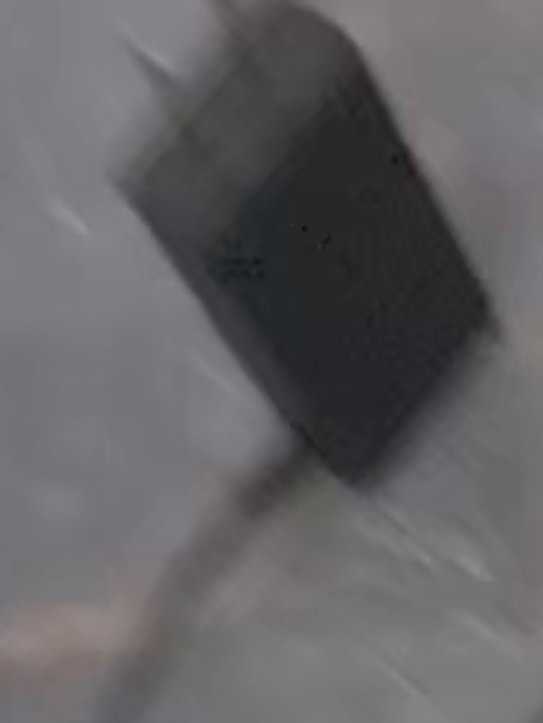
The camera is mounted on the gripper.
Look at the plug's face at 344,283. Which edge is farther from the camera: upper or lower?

The lower edge

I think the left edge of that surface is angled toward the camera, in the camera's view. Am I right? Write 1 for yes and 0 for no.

1

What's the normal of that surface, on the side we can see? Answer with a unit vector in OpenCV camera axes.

x=0.52, y=0.30, z=-0.80

